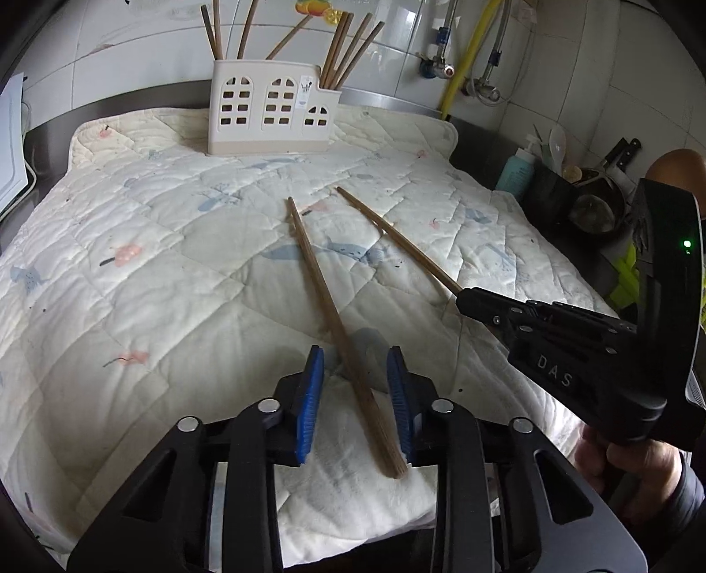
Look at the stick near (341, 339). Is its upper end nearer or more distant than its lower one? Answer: more distant
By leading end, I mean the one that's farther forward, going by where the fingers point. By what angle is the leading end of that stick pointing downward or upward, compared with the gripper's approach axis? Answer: upward by 32°
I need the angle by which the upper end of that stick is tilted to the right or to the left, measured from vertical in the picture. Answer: to the left by 22°
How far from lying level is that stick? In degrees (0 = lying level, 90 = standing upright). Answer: 0°
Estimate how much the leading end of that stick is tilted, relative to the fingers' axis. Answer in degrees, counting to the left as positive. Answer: 23
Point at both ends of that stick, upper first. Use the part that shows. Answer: (288, 197) and (399, 477)
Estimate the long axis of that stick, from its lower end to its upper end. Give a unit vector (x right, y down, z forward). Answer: x=-0.34, y=-0.70, z=0.63
